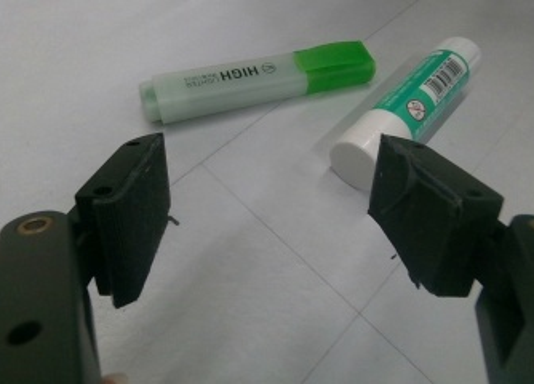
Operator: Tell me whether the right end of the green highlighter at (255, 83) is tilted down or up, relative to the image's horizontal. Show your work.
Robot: Ends: right (374, 60); left (142, 104)
Result: up
